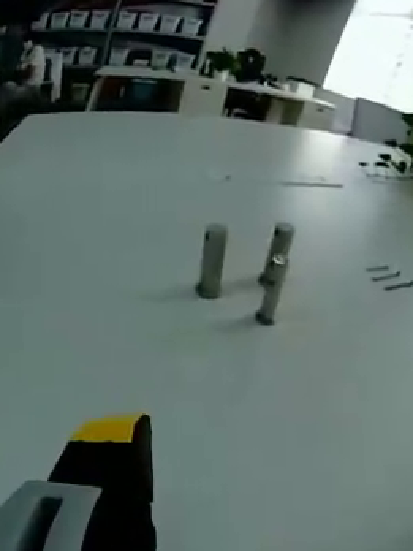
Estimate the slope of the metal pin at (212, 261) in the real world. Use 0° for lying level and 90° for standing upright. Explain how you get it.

Ends: lower (207, 298); upper (218, 224)
Axis, upper to lower (right, down, forward): (-0.11, 0.84, 0.53)
Up: (0.10, -0.80, -0.59)
Result: 86°

